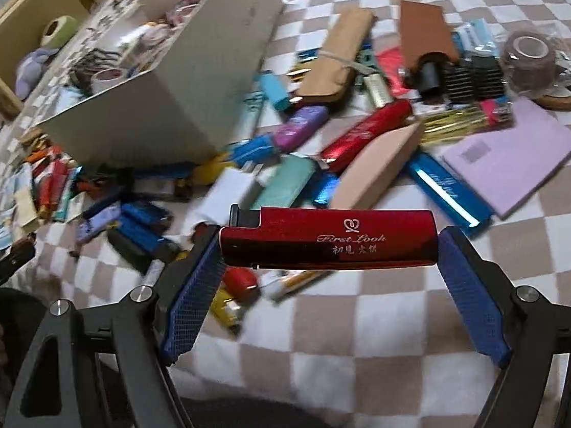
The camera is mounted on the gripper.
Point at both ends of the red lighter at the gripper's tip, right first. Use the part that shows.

[438, 239] and [217, 237]

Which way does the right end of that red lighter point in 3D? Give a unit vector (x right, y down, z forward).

x=0.99, y=0.03, z=-0.11

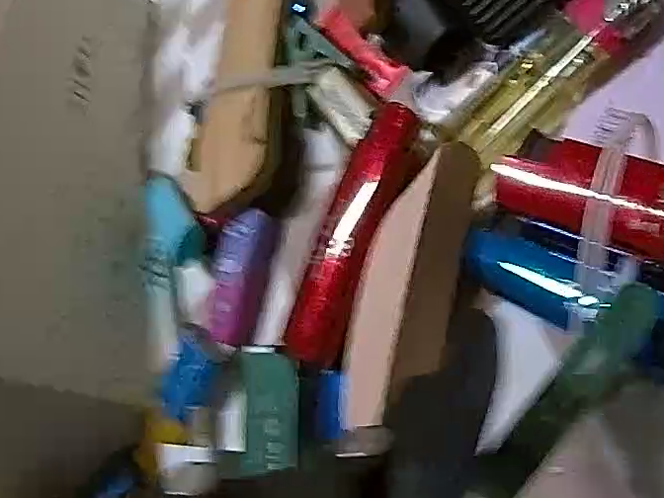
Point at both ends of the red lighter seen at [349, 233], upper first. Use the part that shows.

[403, 105] and [303, 364]

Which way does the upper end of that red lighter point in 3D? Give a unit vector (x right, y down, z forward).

x=0.37, y=-0.93, z=-0.05

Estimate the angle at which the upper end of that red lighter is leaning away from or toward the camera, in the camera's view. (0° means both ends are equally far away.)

1 degree toward

